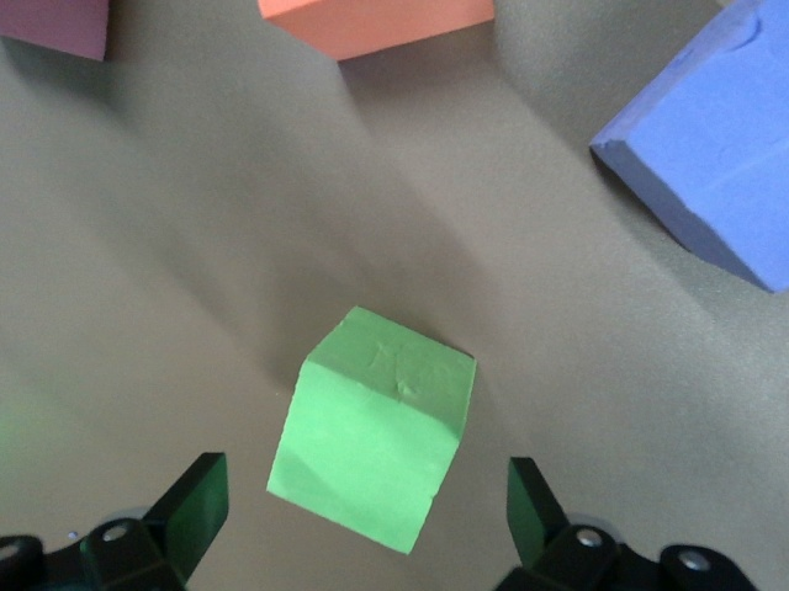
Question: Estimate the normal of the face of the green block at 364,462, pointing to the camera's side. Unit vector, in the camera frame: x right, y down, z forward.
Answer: [-0.20, 0.27, -0.94]

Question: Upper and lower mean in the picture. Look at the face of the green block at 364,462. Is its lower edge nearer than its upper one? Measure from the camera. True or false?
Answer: false

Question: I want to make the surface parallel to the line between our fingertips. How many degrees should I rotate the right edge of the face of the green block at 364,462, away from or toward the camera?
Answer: turn it away from the camera by 11°

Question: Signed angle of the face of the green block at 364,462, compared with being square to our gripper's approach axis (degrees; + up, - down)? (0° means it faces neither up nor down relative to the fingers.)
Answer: -11

